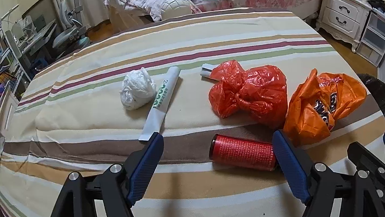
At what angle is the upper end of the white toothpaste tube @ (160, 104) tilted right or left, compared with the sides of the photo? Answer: 22 deg right
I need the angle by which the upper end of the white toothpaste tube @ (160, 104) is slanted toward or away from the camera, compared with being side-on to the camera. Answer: 25 deg away
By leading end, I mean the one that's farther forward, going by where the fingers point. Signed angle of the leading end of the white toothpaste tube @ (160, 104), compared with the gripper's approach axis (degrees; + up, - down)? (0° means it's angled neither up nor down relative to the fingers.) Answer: 40
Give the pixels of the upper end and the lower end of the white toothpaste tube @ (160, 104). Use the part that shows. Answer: (176, 66) and (146, 143)
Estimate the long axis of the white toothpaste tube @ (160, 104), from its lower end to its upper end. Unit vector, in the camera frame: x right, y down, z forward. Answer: [0.25, -0.86, 0.44]
